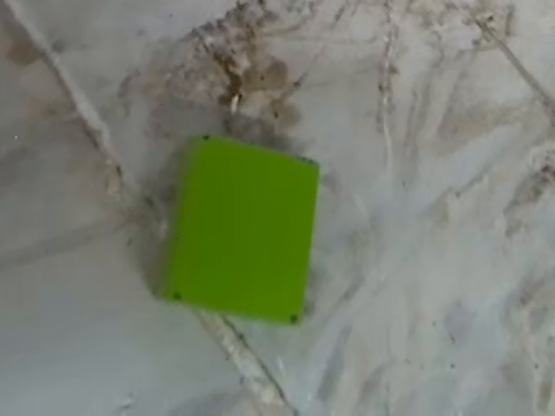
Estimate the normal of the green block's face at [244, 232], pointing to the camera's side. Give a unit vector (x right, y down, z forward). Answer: x=0.27, y=-0.09, z=-0.96
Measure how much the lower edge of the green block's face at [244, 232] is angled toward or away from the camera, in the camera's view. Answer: 4° toward
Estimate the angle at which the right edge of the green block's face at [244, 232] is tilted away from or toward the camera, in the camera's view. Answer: 14° away
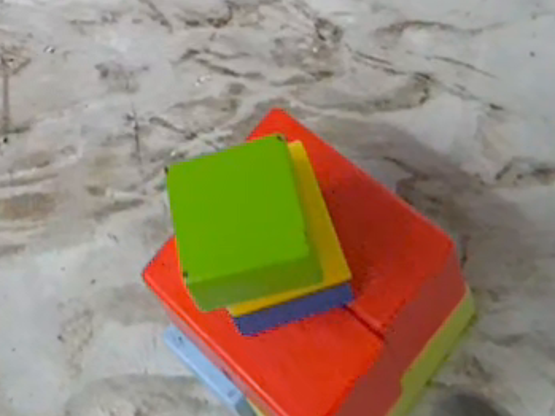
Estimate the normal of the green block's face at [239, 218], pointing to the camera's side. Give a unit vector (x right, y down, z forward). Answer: x=-0.21, y=-0.46, z=-0.87
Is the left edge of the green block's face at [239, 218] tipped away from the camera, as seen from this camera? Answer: yes
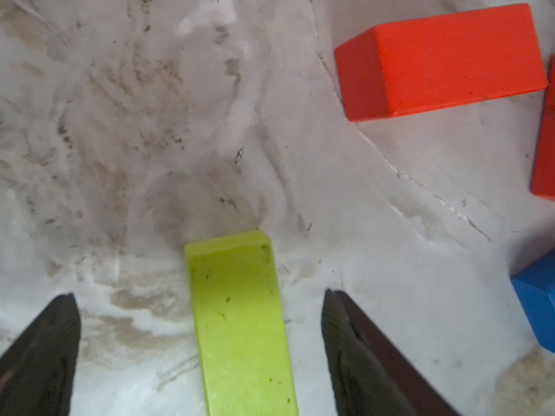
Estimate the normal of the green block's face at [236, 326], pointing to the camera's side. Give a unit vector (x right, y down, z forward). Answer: x=0.30, y=0.17, z=-0.94
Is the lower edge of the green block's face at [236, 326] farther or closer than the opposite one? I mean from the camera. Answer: farther
